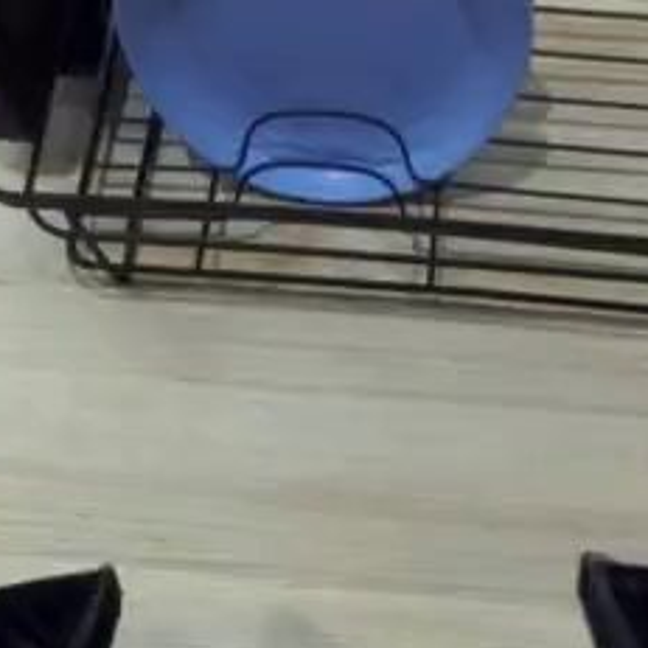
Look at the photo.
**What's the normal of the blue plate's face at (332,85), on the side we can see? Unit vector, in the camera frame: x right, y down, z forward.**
(-0.11, 0.49, -0.86)

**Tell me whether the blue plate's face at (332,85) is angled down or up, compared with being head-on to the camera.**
Down

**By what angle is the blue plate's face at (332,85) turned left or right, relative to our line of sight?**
Left by 6°

